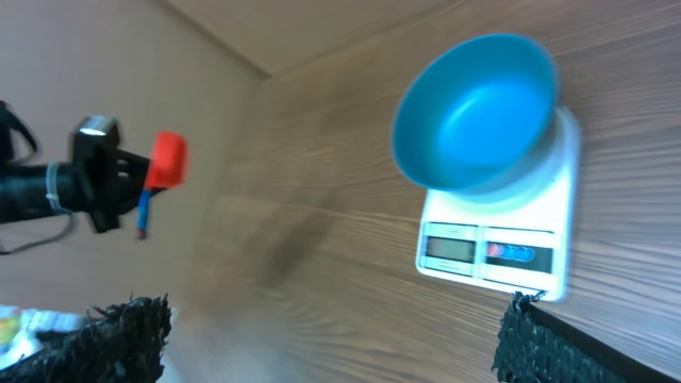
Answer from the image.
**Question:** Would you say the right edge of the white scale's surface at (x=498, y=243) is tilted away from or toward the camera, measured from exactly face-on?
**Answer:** toward

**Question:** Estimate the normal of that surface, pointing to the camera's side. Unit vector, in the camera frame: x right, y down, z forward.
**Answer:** (-0.72, -0.24, -0.65)

